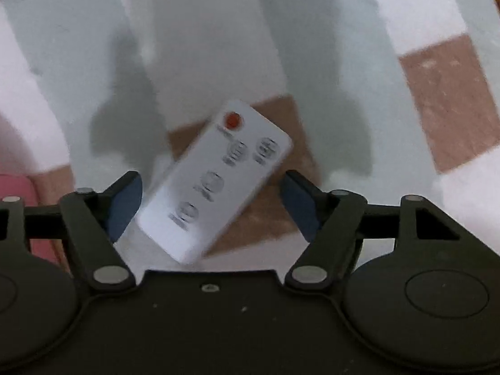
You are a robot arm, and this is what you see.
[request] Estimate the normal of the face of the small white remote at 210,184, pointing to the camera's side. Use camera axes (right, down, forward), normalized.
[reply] x=-0.04, y=0.07, z=-1.00
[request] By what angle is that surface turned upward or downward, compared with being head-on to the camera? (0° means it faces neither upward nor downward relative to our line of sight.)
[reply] Down by 3°
